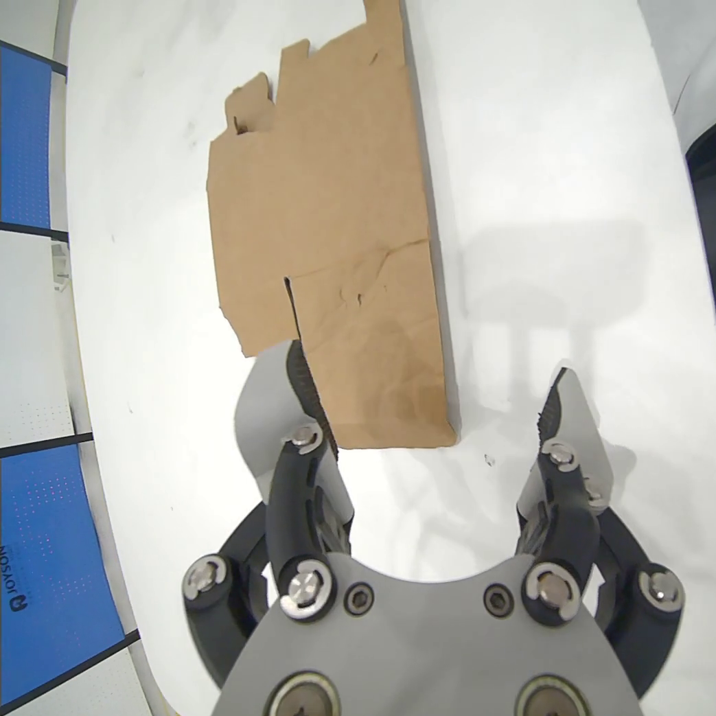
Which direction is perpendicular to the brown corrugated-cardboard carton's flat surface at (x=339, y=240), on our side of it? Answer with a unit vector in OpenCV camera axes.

(-0.61, 0.06, -0.79)

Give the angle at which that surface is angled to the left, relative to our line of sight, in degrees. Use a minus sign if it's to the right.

41

